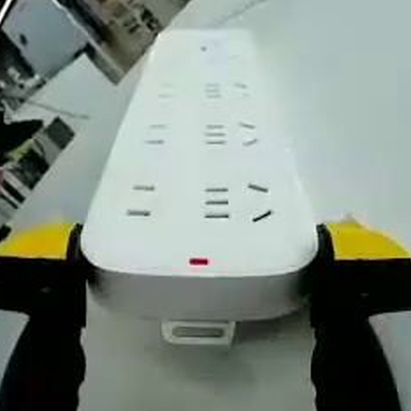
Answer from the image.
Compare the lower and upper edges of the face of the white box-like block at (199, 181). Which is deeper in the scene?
the upper edge
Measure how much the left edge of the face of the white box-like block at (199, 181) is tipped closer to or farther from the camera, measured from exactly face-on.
1 degree farther from the camera
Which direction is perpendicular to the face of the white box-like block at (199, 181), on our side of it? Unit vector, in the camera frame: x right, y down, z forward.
(0.00, -0.74, -0.67)
